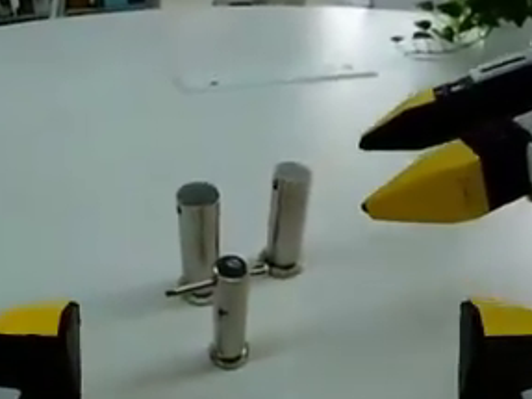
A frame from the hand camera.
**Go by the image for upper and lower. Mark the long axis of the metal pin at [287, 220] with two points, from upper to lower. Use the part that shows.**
[293, 162] and [280, 278]

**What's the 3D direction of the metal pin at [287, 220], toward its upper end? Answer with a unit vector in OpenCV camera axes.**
x=0.06, y=-0.83, z=-0.55

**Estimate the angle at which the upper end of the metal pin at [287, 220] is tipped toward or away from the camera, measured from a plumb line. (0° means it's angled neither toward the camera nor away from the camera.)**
3° away

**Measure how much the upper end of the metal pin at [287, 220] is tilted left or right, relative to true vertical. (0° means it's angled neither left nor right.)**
1° left

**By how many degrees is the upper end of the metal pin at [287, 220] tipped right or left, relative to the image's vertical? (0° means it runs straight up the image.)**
7° right

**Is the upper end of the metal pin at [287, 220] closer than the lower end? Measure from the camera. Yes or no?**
yes

